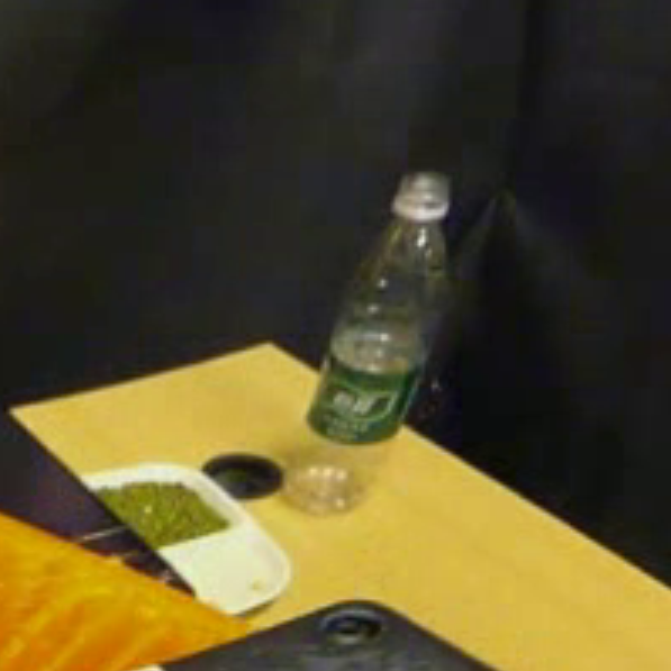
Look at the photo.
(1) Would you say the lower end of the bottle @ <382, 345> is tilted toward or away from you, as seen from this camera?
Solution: away
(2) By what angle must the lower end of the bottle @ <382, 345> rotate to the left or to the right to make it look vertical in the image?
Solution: turn it 17° right
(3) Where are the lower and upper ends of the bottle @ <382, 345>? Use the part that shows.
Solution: <321, 514> and <423, 171>
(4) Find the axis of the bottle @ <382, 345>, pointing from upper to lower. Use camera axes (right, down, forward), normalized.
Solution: [-0.19, 0.91, 0.36]
